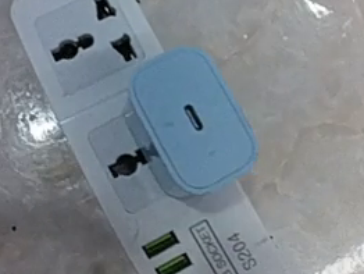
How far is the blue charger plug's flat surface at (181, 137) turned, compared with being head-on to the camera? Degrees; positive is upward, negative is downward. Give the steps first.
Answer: Normal (right, down, forward): x=0.10, y=-0.15, z=-0.98
Result: 8
